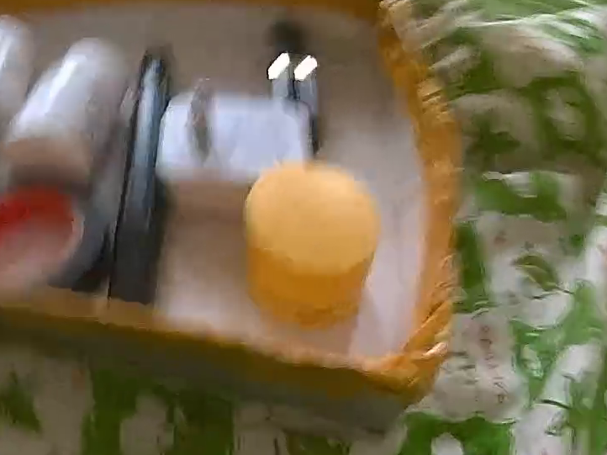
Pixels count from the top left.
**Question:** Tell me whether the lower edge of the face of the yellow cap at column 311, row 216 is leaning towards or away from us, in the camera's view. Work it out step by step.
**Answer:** Normal (right, down, forward): x=0.08, y=-0.58, z=-0.81
Result: towards

